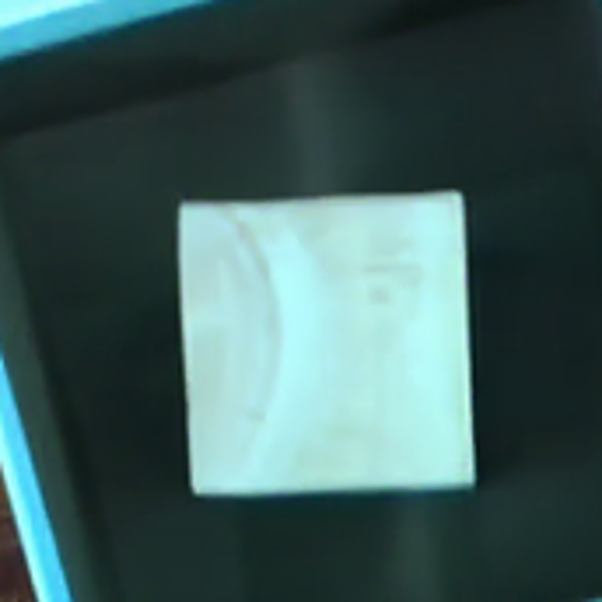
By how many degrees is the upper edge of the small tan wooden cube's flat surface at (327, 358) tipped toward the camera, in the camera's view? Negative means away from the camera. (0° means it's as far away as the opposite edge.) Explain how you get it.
Normal (right, down, forward): x=-0.10, y=-0.16, z=-0.98
Result: -7

